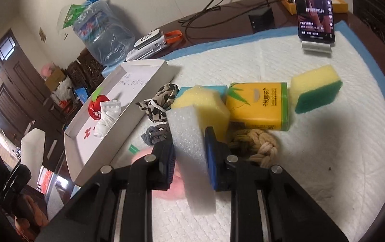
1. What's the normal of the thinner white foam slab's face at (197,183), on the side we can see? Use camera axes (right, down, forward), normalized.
x=-0.11, y=0.10, z=-0.99
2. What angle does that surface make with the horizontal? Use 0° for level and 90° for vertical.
43°
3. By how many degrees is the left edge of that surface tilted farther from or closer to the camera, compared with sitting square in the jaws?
farther by 7°
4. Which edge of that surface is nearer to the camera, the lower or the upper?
upper
